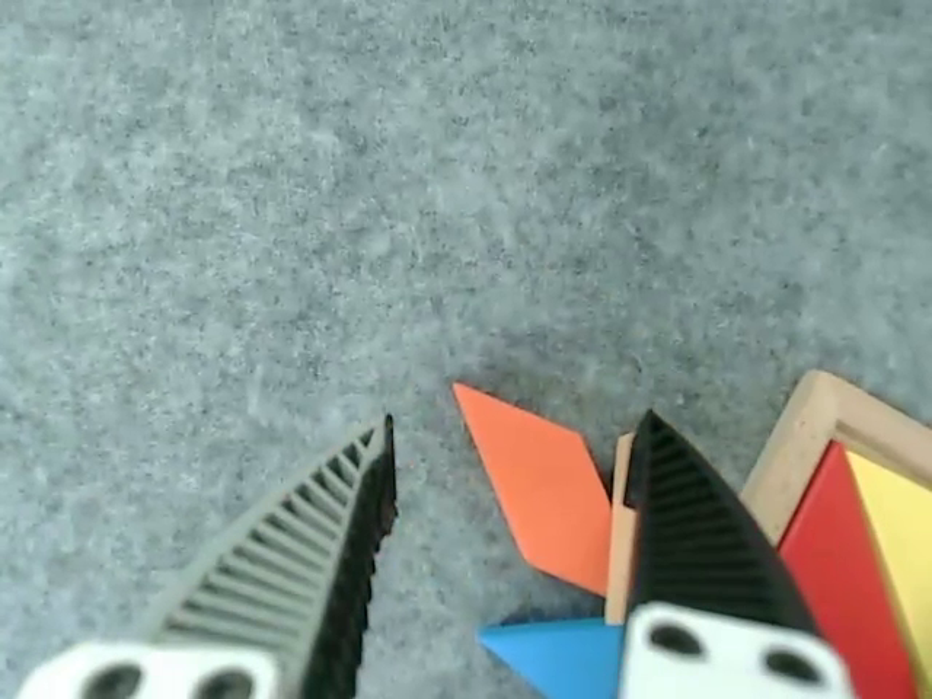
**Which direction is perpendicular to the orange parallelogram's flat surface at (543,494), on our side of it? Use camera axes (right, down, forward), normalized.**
x=0.04, y=-0.14, z=-0.99

